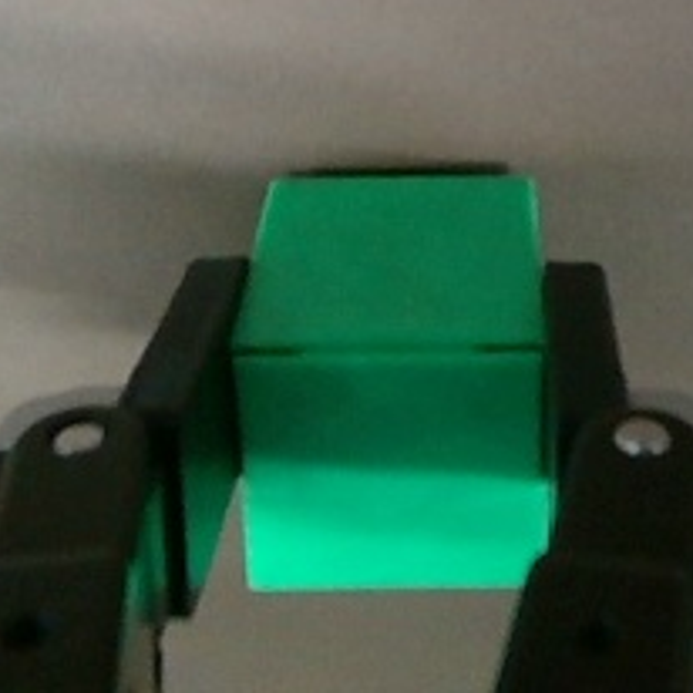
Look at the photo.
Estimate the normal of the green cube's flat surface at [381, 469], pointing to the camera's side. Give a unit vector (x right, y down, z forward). x=-0.10, y=0.54, z=-0.84
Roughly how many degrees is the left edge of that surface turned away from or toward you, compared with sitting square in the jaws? away by 1 degree
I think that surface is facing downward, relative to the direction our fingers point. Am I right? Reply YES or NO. YES
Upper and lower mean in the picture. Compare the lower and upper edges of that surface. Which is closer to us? upper
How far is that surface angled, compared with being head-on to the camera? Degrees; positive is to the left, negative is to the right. 5
